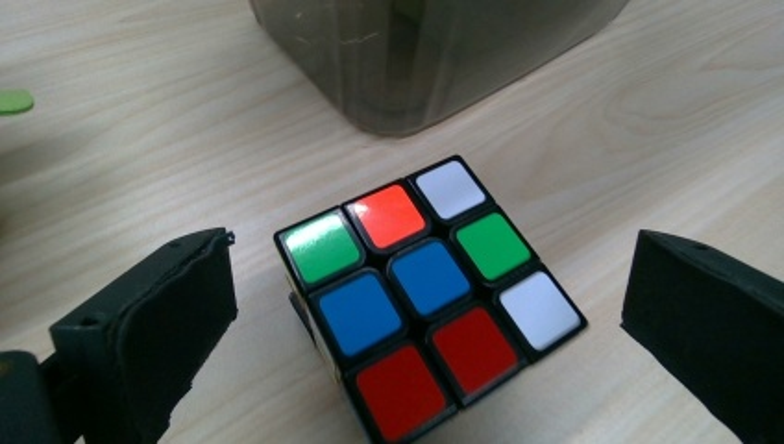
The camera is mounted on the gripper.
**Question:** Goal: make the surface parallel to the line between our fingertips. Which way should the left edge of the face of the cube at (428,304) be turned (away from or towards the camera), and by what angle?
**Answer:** Turn it 5° away from the camera.

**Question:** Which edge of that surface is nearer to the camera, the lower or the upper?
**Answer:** The lower edge.

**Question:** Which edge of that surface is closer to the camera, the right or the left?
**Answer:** The left edge.

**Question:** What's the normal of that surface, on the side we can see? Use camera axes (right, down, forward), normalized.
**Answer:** (0.08, -0.48, -0.87)

